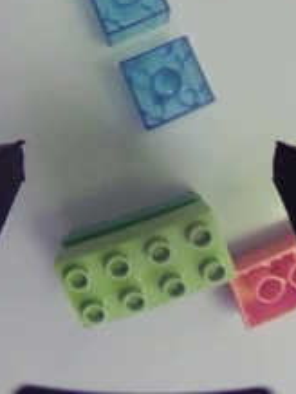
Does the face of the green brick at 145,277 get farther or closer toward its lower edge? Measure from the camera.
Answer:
farther
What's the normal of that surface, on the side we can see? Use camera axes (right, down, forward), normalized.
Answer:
x=0.03, y=0.18, z=-0.98
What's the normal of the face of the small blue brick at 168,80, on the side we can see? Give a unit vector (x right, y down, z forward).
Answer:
x=0.00, y=0.11, z=-0.99
